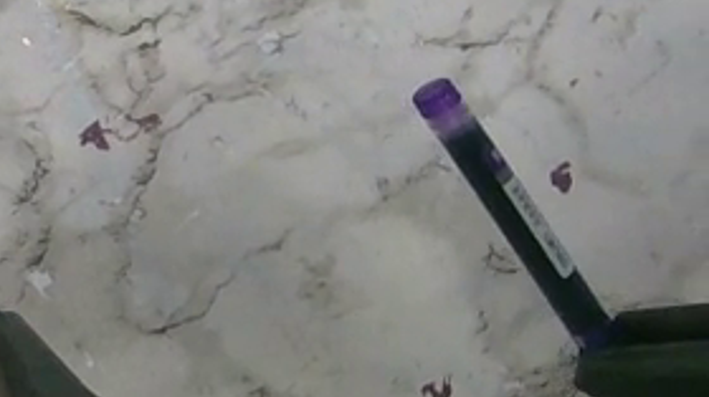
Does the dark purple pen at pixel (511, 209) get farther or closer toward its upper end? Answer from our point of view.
closer
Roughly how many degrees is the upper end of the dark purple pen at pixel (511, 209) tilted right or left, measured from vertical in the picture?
33° left
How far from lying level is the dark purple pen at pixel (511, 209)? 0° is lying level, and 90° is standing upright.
7°
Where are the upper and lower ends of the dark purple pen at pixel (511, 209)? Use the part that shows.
(428, 83) and (601, 345)
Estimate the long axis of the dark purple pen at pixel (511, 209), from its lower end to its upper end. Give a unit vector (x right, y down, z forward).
[-0.49, -0.76, -0.42]
